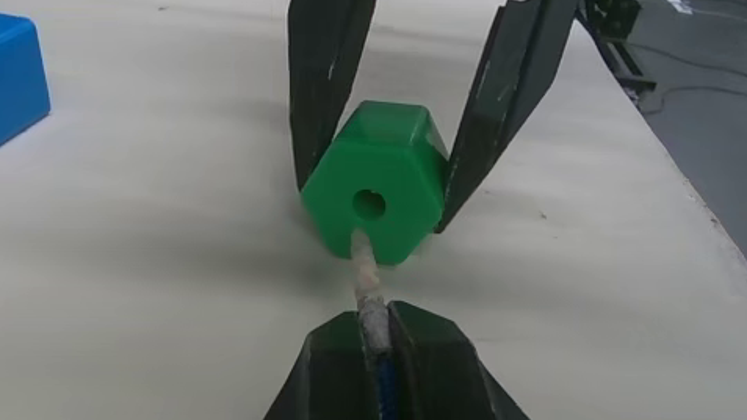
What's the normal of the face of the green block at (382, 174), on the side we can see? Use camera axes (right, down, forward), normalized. [-0.17, 0.52, -0.84]
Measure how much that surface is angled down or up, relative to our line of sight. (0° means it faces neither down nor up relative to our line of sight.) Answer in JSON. {"direction": "down", "degrees": 29}
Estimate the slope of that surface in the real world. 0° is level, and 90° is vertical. 90 deg
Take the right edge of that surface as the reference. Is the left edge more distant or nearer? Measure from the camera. more distant
